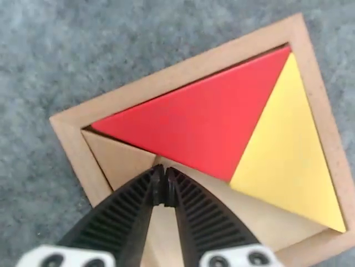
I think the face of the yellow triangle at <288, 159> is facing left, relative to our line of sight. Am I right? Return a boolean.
False
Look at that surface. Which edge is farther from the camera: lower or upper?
The lower edge.
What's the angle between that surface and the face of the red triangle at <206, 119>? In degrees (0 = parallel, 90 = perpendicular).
1 degree.
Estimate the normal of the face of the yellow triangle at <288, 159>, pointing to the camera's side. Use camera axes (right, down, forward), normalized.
x=0.09, y=0.14, z=-0.99
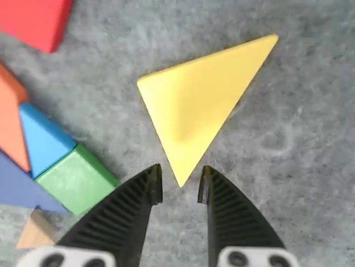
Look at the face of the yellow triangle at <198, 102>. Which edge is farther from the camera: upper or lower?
The lower edge.
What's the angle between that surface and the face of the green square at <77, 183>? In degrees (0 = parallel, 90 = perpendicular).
5 degrees.
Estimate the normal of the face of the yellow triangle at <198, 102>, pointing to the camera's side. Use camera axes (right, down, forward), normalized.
x=-0.03, y=0.47, z=-0.88
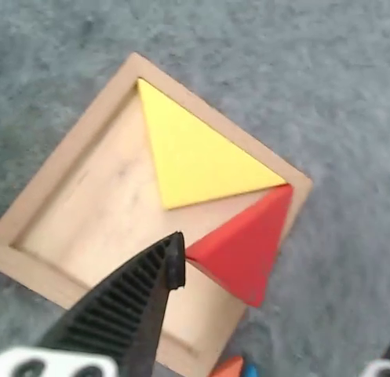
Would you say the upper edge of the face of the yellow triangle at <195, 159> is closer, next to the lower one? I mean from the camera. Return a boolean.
False
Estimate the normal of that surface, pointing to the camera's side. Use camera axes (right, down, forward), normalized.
x=0.20, y=-0.13, z=-0.97
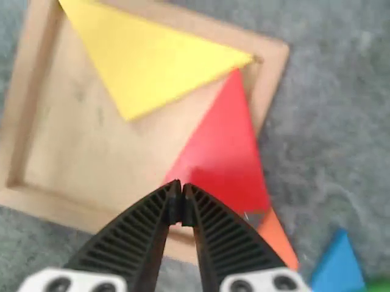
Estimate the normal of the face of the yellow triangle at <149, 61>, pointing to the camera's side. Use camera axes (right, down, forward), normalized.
x=-0.08, y=0.14, z=-0.99
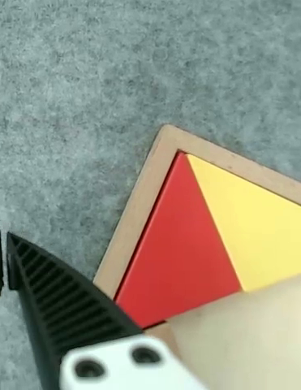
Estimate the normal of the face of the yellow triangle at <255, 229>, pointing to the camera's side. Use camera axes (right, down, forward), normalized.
x=0.29, y=-0.18, z=-0.94
